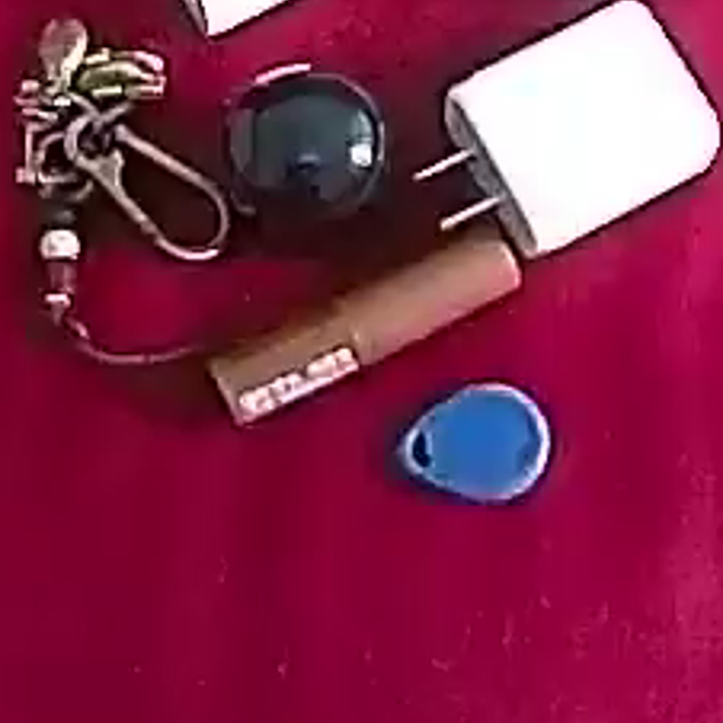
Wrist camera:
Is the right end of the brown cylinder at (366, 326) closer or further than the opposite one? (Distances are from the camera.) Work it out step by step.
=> Ends: right (512, 249); left (220, 401)
Axis, left to right (right, down, forward): (0.87, -0.46, 0.16)
Result: Further.
